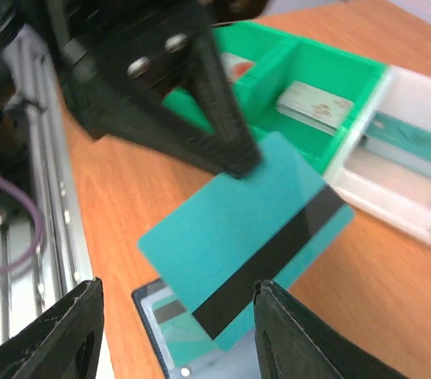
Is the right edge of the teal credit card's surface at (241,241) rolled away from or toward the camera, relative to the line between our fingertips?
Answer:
away
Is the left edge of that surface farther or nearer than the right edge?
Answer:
nearer
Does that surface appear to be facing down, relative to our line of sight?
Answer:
no
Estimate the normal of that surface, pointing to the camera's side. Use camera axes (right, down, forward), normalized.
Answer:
[0.26, -0.29, -0.92]
